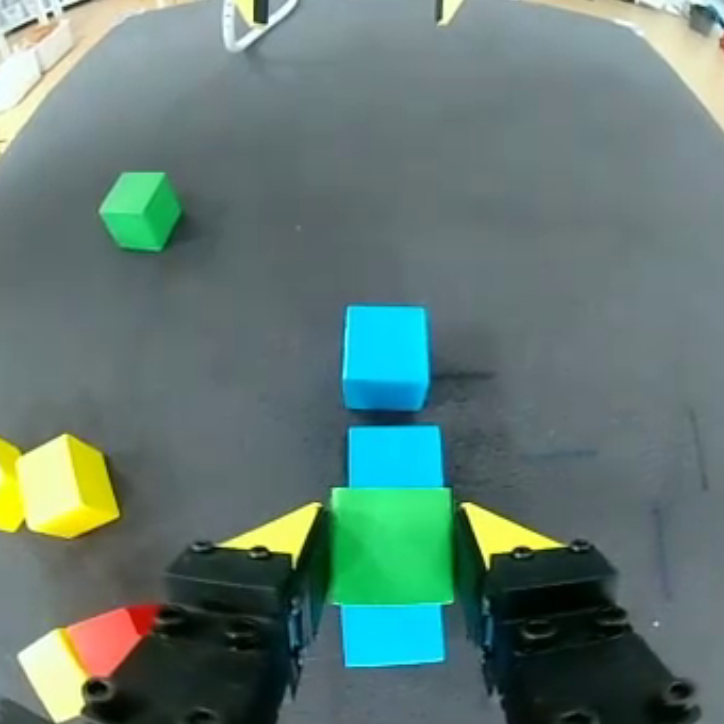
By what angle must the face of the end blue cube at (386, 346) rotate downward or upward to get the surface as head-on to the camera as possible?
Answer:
Turn it downward by 24°.
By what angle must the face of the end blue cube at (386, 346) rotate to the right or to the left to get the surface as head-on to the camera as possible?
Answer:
0°.
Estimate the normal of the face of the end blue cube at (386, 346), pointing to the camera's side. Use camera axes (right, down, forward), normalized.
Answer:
(-0.05, -0.37, -0.93)
